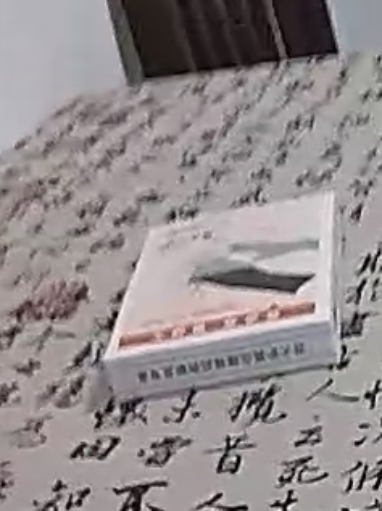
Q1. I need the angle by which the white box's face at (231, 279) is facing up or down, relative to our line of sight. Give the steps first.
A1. Normal (right, down, forward): x=-0.25, y=-0.89, z=-0.38
Result: up by 65 degrees

